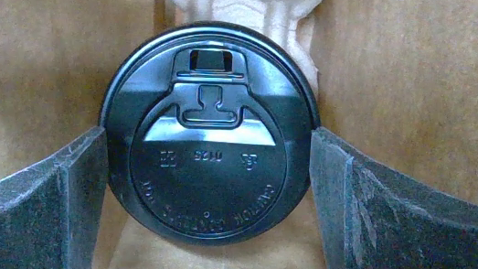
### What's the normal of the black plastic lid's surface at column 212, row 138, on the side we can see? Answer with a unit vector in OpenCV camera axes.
x=0.06, y=0.32, z=-0.95

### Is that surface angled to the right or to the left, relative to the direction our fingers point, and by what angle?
0 degrees.

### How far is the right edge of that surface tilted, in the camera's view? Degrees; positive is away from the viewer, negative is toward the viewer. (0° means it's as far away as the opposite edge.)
0

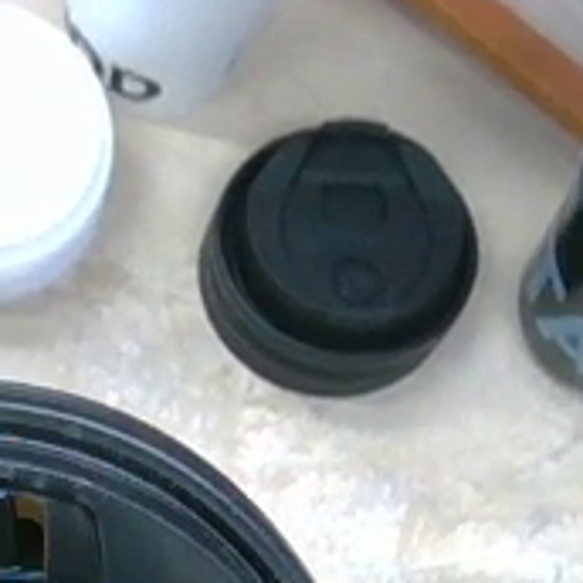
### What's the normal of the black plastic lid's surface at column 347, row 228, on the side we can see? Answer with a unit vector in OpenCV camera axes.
x=0.24, y=-0.43, z=-0.87

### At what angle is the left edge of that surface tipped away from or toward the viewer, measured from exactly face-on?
18 degrees toward the viewer.

